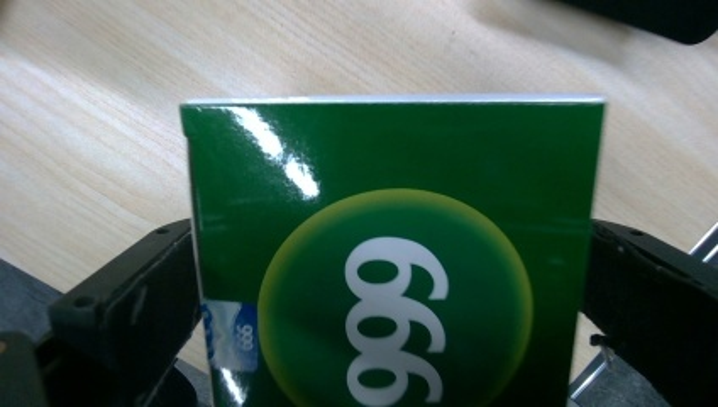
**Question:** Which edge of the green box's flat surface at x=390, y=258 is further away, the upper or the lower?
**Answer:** Lower

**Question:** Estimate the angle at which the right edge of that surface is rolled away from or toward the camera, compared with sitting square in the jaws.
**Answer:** 0°

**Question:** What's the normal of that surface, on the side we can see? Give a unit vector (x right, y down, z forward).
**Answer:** x=0.00, y=0.21, z=-0.98

